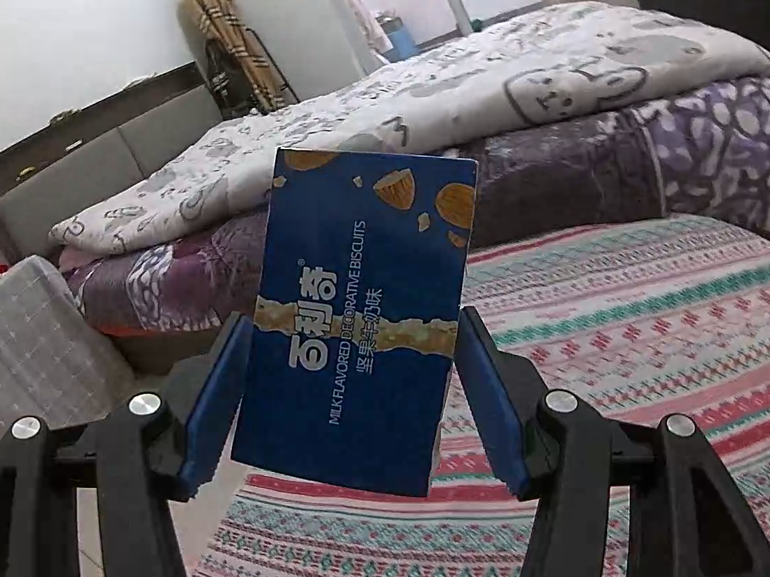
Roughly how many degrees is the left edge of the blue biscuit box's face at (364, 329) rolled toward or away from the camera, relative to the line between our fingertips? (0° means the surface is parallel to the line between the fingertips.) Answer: away by 12°
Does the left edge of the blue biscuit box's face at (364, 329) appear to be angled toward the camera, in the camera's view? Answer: nope
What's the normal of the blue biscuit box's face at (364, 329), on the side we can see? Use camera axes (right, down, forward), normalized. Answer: [-0.13, -0.04, -0.99]
